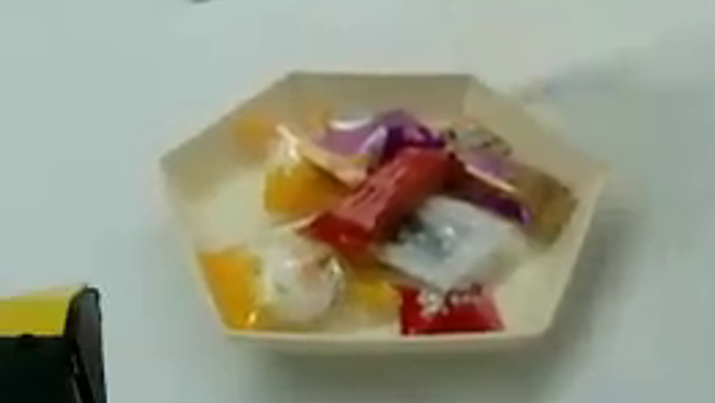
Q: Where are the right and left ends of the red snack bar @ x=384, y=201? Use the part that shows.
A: x=448, y=150 and x=319, y=250
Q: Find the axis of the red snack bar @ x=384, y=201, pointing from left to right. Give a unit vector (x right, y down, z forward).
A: (0.65, -0.49, 0.58)
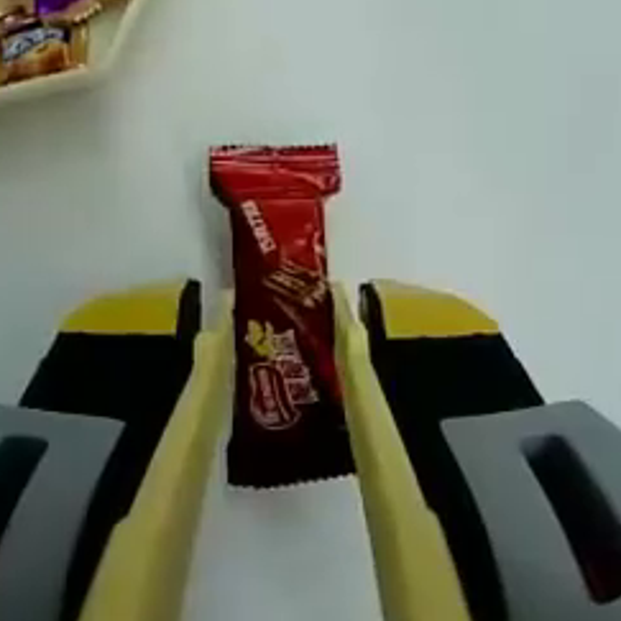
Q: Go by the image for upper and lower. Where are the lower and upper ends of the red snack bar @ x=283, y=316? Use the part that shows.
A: x=296, y=485 and x=271, y=144
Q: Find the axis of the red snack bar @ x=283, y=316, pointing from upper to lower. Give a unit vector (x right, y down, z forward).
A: (0.09, 0.95, -0.29)
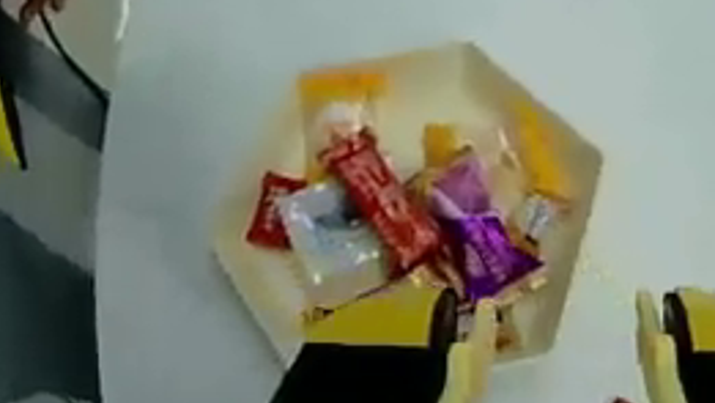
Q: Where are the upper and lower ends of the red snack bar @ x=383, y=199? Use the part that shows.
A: x=339, y=140 and x=428, y=257
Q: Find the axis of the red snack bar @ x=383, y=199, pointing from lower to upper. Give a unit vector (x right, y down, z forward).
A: (-0.52, -0.73, 0.45)
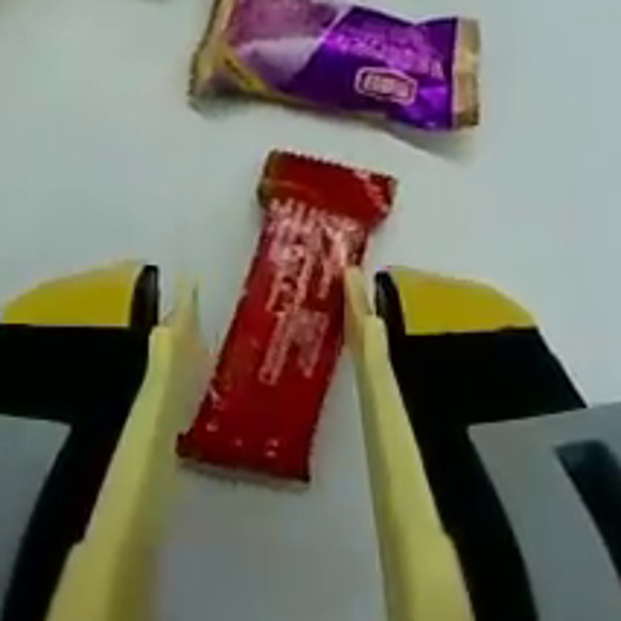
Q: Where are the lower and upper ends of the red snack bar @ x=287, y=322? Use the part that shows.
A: x=243, y=477 and x=326, y=163
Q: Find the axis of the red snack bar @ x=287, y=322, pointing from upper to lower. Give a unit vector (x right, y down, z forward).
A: (-0.22, 0.96, -0.14)
